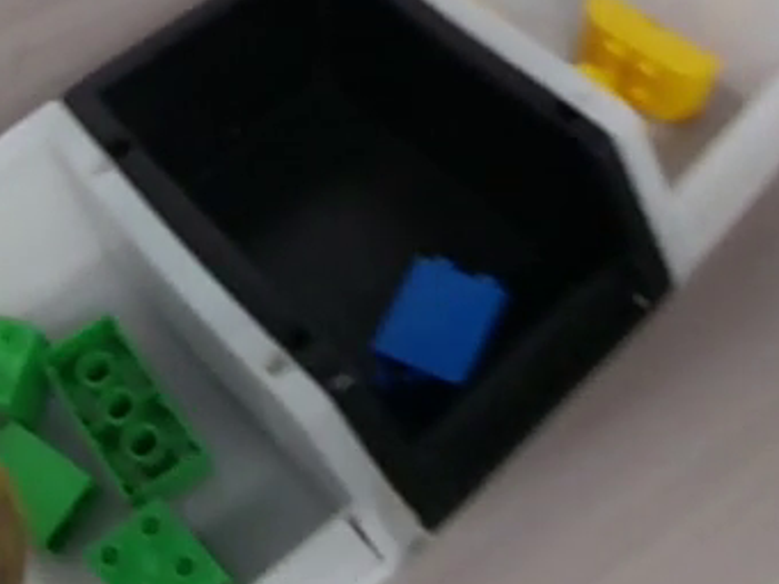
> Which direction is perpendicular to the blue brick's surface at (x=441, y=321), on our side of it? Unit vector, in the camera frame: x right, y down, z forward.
x=-0.01, y=-0.46, z=-0.89
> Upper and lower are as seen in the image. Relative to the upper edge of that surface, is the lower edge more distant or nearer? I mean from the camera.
Nearer.
